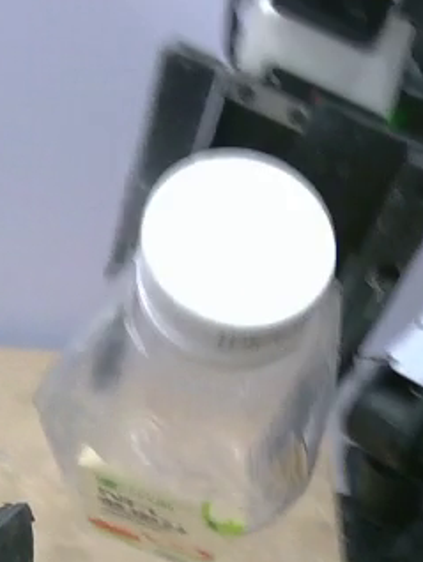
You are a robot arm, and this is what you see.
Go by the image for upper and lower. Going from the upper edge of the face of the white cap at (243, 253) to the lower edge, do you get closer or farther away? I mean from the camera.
closer
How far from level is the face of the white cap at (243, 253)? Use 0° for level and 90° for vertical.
40°
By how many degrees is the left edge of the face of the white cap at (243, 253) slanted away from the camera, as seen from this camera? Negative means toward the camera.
-7
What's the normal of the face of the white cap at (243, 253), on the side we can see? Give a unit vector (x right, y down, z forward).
x=0.06, y=-0.43, z=-0.90
